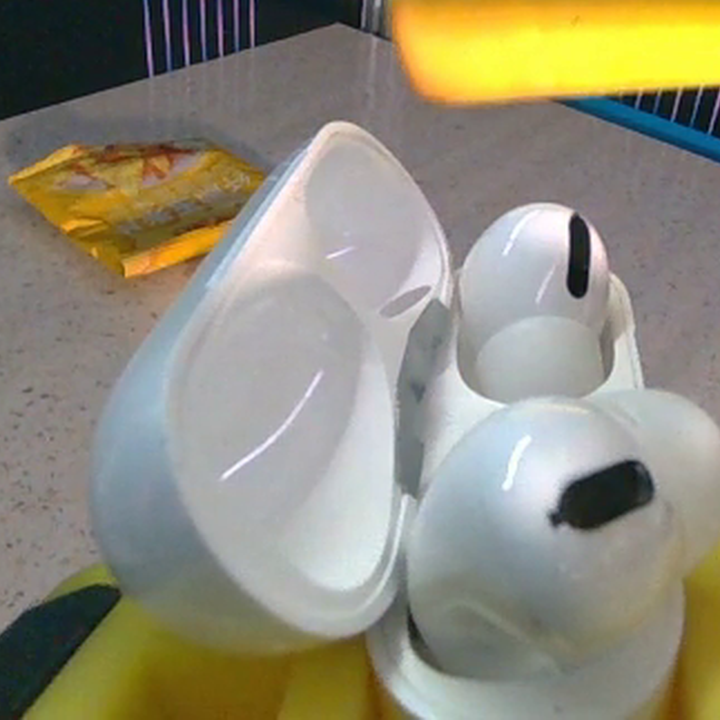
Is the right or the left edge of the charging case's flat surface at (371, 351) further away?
The right edge.
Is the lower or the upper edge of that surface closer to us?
The lower edge.
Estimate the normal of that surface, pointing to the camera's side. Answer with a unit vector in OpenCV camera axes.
[0.73, -0.50, -0.47]
